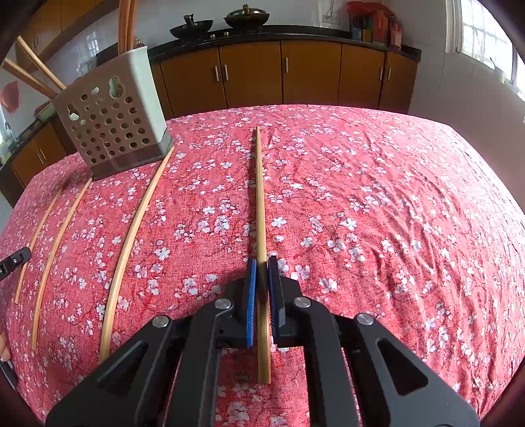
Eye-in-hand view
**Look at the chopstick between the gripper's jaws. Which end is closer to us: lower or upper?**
The lower end.

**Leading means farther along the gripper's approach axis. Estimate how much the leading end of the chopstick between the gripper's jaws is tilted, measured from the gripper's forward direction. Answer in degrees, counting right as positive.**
-2

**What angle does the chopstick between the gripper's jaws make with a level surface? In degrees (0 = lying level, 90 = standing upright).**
0°.

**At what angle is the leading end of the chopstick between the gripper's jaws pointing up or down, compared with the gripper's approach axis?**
Up by 35°.

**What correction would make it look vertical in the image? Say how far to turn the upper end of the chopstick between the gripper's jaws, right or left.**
Turn it right by 1°.

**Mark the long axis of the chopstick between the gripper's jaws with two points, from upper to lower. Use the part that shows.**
(x=258, y=126) and (x=264, y=383)

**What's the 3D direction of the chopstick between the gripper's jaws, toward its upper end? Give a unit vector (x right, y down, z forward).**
(-0.02, -0.76, 0.64)

